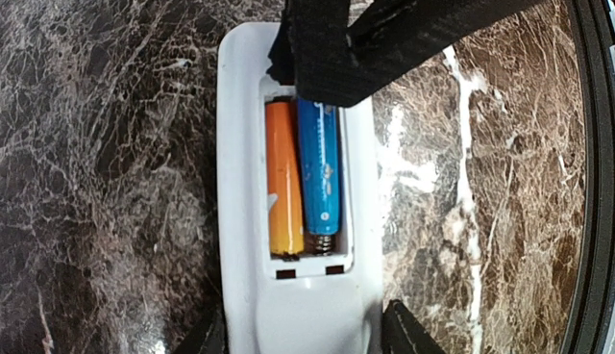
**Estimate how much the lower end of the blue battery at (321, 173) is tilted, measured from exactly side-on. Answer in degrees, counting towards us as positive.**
-1

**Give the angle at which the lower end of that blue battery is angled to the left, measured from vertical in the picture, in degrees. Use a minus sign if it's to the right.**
-3

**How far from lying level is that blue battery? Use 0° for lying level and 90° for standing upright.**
7 degrees

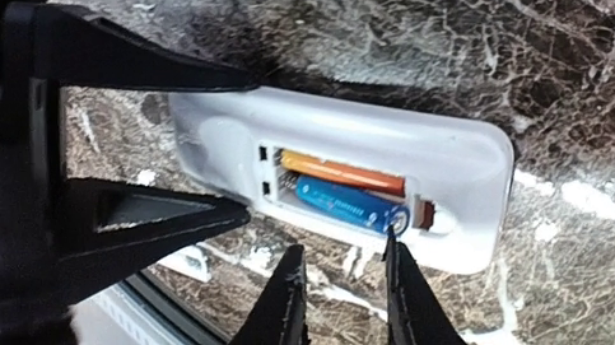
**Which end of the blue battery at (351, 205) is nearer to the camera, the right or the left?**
The right end

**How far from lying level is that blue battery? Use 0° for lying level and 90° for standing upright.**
7 degrees

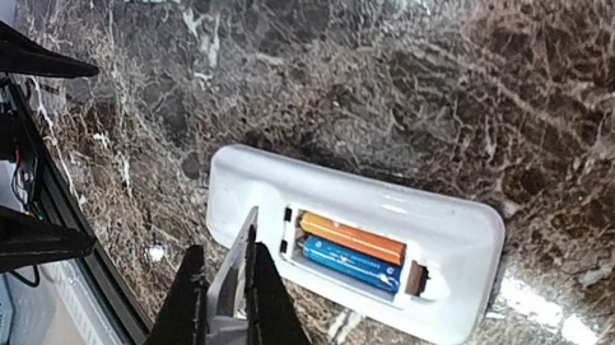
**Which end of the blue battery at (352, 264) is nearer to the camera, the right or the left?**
The right end

